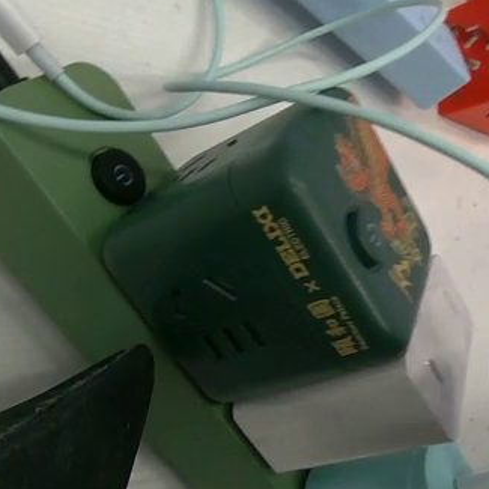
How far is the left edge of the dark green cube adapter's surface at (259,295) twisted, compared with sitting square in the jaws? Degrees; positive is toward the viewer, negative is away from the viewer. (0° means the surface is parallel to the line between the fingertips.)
-15
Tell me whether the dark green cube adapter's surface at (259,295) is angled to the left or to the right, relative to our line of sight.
left
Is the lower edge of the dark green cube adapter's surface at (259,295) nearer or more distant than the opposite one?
more distant
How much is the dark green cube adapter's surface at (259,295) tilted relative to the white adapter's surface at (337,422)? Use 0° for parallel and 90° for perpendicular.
3 degrees
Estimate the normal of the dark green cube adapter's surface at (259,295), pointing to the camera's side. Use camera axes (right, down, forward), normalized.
x=-0.40, y=0.48, z=-0.78
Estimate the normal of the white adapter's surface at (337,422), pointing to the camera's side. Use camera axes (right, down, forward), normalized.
x=-0.39, y=0.52, z=-0.76
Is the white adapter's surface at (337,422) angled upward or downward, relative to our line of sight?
down
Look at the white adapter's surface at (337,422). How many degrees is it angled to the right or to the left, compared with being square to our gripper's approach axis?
left by 15 degrees
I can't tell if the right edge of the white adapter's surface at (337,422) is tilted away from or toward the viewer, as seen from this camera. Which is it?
toward
